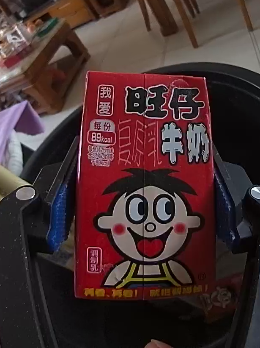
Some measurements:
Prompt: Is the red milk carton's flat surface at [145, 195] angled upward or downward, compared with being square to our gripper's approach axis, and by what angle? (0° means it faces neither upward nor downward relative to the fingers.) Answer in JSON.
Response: {"direction": "up", "degrees": 43}

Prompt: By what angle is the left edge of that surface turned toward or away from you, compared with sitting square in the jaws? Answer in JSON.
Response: {"direction": "none", "degrees": 0}

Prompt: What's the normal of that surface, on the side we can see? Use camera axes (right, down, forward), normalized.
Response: (-0.03, -0.13, -0.99)

